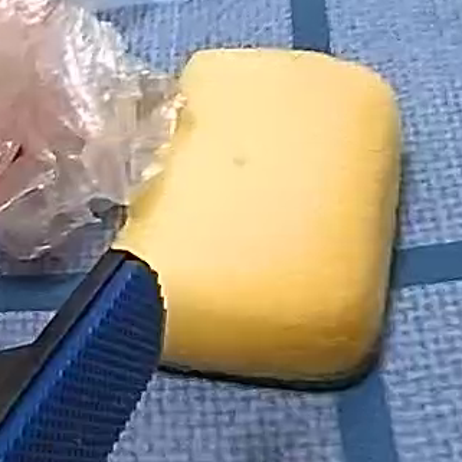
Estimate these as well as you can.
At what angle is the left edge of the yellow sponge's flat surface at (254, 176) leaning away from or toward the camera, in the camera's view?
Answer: 12° away
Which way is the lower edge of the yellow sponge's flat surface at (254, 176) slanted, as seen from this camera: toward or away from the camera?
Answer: toward
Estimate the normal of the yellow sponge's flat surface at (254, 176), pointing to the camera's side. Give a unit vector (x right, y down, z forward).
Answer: (-0.19, -0.53, -0.83)
